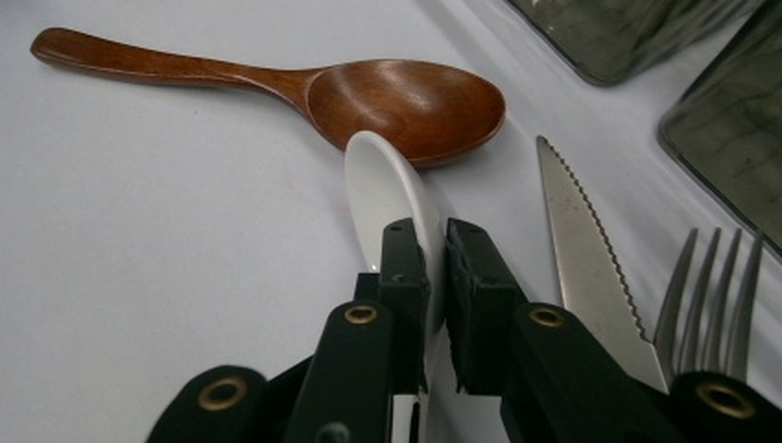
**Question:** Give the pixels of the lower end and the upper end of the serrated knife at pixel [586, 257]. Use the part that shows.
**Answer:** [638, 395] and [540, 137]

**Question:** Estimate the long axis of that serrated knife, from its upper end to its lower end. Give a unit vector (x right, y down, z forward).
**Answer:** [0.14, 0.89, -0.44]

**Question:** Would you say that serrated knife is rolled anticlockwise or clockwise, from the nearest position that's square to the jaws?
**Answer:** Anticlockwise.

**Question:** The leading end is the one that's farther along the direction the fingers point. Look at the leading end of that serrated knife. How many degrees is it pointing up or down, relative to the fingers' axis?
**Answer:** 46 deg up.

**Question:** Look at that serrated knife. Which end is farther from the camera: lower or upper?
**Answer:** Upper.

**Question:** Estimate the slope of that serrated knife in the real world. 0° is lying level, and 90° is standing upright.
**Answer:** 2 deg.

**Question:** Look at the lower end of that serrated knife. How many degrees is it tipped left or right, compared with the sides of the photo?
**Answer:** 21 deg right.

